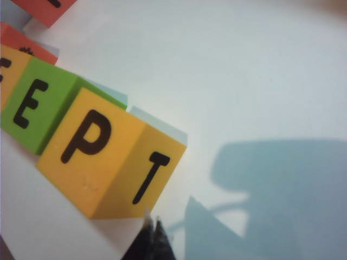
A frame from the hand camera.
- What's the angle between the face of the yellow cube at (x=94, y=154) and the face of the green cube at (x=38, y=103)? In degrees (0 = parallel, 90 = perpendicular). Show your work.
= Normal (right, down, forward): [-0.41, -0.27, -0.87]
Other normal: [-0.41, -0.27, -0.87]
Result: 0 degrees
